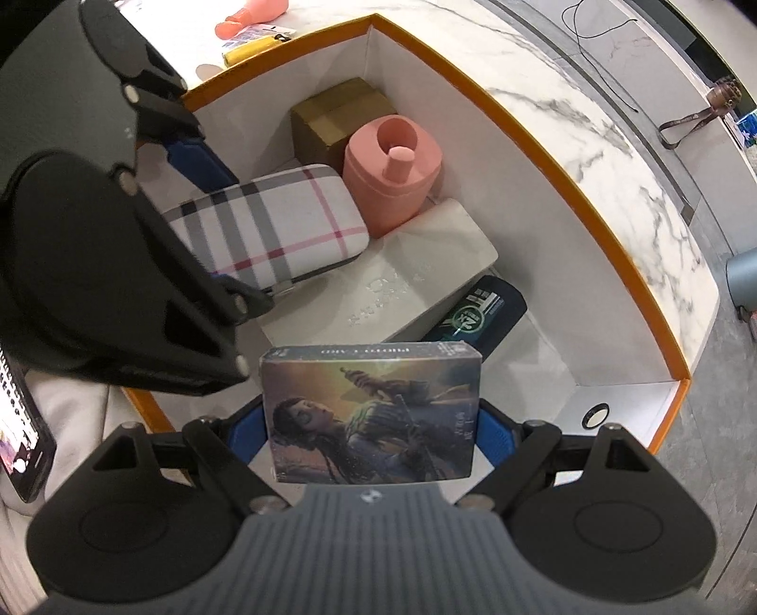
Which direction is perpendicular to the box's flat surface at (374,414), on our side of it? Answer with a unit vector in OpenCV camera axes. x=0.04, y=0.10, z=-0.99
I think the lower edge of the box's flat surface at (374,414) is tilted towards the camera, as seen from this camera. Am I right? no
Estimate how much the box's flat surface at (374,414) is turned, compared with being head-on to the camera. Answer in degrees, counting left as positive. -2
